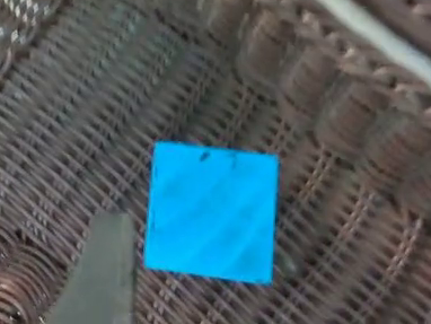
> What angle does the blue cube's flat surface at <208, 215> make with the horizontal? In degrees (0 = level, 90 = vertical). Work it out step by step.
Normal (right, down, forward): [0.10, -0.06, -0.99]
Up: [0.04, -0.05, -1.00]
Result: 3°.
